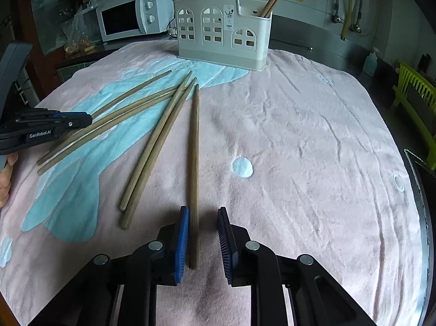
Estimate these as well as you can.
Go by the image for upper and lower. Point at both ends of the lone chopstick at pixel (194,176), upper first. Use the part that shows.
(196,83) and (193,269)
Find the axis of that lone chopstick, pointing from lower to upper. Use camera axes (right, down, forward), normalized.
x=-0.07, y=-0.78, z=0.62
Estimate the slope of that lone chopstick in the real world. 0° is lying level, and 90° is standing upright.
0°
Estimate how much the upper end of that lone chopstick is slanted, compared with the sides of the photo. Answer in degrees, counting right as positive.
1
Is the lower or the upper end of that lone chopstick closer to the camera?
The lower end
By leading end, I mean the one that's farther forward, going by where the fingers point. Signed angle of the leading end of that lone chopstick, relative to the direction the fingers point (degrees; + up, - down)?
38
